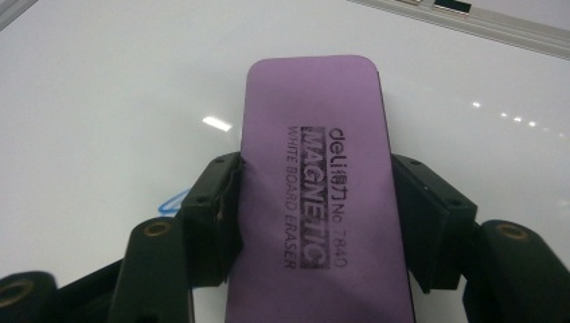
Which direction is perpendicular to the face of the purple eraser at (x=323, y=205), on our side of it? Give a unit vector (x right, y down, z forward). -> (-0.07, -0.34, -0.94)
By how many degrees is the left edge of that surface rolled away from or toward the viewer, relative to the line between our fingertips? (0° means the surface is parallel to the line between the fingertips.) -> away from the viewer by 5°
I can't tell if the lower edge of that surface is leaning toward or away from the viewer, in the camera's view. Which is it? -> toward the viewer
